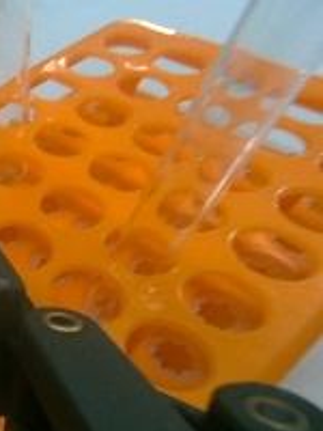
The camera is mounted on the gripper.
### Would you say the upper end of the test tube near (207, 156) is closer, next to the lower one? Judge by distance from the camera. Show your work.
Ends: upper (313, 0); lower (130, 274)
Axis, lower to upper (right, down, forward): (0.33, -0.62, -0.72)
Result: yes

